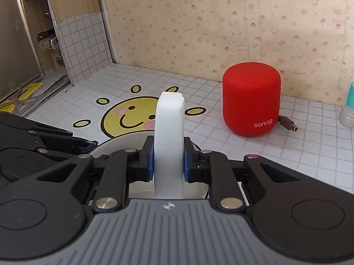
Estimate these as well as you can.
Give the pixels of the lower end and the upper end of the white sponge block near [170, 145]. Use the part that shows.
[168, 199] and [171, 92]
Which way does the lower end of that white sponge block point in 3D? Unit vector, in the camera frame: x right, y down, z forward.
(-0.02, 1.00, 0.04)
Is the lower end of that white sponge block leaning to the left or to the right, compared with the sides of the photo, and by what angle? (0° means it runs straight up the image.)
2° to the left
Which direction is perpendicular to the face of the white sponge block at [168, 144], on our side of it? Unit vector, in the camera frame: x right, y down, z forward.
(0.00, 0.03, -1.00)
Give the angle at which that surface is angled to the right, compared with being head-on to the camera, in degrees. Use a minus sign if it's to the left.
-2
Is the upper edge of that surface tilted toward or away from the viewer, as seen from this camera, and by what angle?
5° toward the viewer
